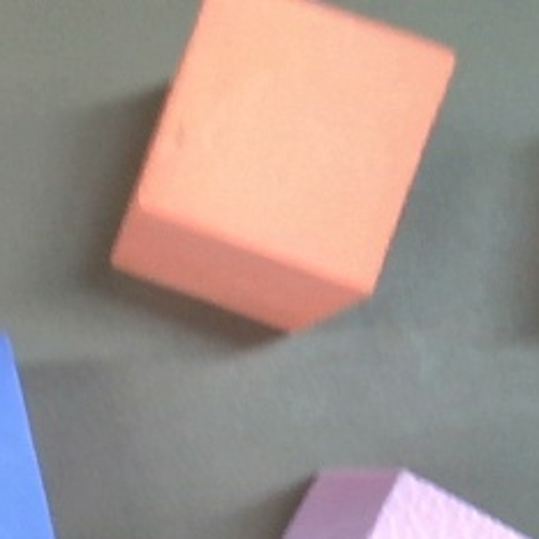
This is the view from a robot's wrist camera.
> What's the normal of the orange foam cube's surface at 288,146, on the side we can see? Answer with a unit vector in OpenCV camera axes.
[0.26, -0.20, -0.94]
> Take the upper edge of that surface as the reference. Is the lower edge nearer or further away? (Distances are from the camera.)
Nearer
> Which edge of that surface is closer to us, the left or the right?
Left
